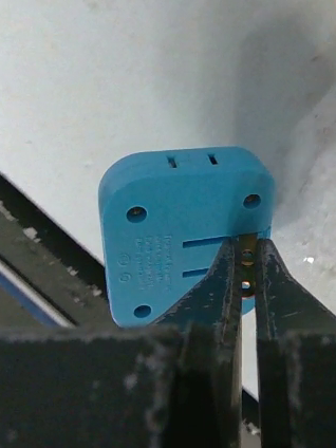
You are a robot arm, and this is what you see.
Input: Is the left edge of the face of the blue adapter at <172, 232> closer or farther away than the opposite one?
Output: Closer
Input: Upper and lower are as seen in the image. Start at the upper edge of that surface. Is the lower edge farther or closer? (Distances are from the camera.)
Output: Farther
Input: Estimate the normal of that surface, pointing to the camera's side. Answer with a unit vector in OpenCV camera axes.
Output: (0.16, 0.52, -0.84)
